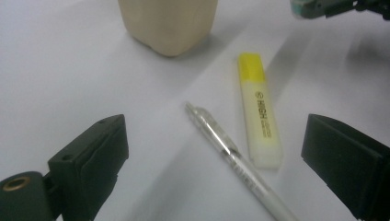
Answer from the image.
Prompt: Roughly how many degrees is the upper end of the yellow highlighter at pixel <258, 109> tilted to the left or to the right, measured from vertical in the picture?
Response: 10 degrees left

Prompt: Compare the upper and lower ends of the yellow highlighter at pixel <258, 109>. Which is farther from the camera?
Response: upper

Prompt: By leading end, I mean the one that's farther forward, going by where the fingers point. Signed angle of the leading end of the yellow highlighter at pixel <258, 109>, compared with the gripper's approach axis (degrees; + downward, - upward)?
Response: -40

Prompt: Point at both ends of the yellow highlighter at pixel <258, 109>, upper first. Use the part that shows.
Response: <247, 52> and <268, 168>

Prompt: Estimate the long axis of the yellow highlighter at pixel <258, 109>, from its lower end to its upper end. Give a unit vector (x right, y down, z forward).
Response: (0.02, -0.85, 0.53)

